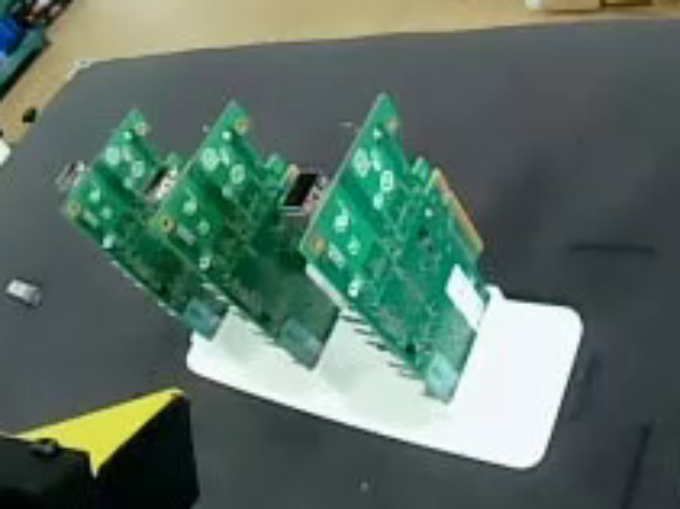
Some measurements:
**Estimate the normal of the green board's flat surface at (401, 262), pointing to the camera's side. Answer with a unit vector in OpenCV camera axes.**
[0.77, 0.15, -0.62]

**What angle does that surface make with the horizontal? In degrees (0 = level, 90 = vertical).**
88 deg

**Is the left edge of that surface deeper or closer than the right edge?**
closer

